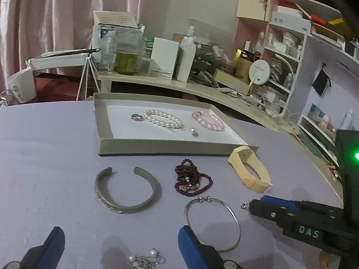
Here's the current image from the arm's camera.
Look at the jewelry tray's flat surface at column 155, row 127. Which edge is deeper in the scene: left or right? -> right
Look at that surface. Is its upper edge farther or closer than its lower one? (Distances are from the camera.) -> farther
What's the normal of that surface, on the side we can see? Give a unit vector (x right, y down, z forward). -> (0.29, -0.84, -0.46)
